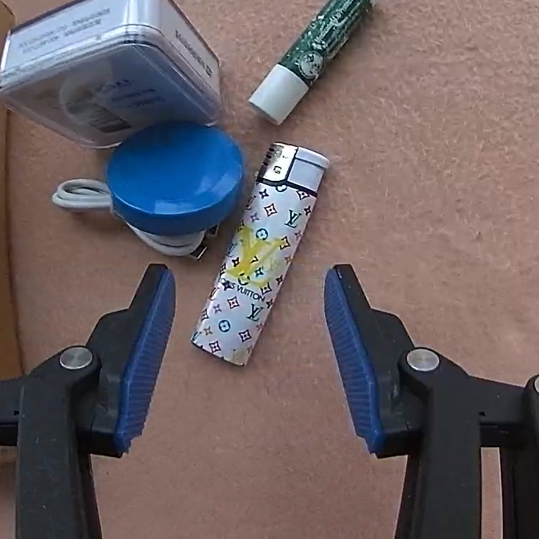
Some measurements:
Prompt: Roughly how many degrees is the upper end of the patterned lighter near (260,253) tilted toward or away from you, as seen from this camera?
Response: 4 degrees toward

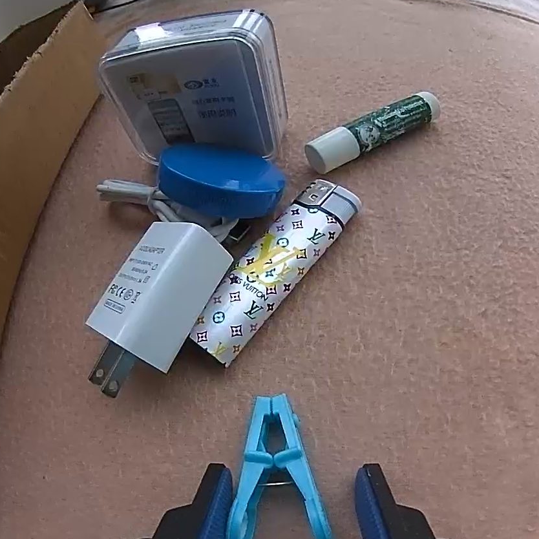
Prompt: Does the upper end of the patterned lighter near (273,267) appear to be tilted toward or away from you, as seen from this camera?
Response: Away

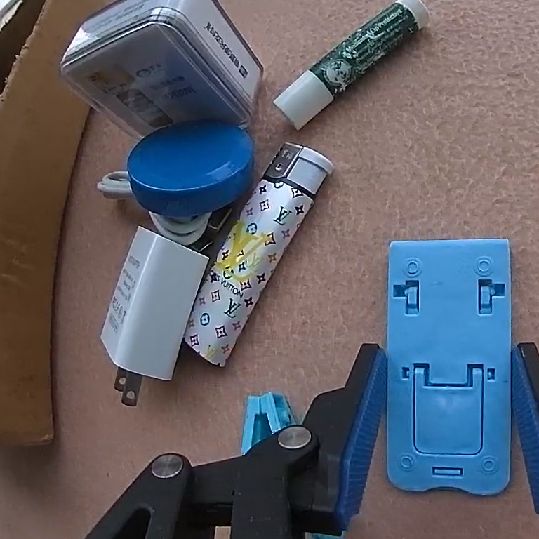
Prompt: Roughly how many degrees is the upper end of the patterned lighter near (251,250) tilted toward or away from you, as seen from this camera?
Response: 3 degrees toward

